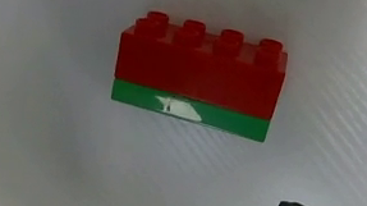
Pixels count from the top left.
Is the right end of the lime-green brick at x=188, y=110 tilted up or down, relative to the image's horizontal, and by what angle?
15° down
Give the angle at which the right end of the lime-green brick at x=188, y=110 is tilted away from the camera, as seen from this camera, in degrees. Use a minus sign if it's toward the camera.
-7
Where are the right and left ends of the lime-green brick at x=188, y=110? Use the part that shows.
x=267, y=131 and x=112, y=89
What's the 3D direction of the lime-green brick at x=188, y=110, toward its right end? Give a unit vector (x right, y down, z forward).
x=0.95, y=0.26, z=-0.14
